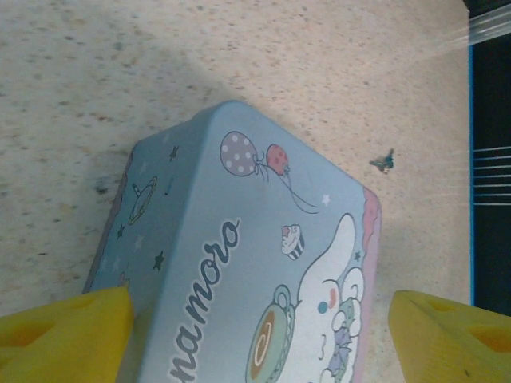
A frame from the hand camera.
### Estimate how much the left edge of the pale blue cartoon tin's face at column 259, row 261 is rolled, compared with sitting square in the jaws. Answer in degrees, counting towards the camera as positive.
43

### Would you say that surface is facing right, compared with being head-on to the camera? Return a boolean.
true

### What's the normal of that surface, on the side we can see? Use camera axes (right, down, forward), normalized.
x=0.67, y=-0.05, z=-0.74

